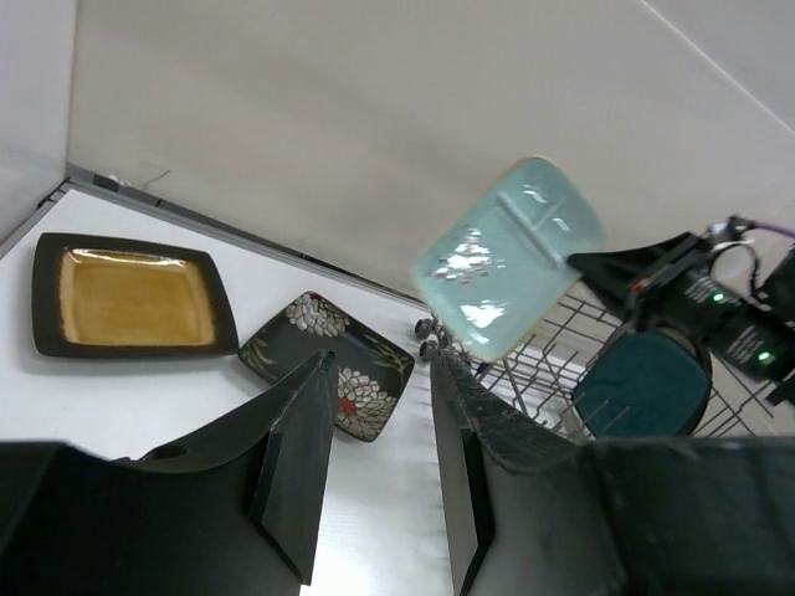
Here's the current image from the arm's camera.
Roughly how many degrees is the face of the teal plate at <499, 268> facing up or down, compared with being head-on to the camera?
6° up.
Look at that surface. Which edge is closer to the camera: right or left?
Left.
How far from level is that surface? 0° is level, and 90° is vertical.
53°.
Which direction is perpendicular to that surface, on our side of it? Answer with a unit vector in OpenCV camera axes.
x=0.22, y=-0.03, z=-0.98
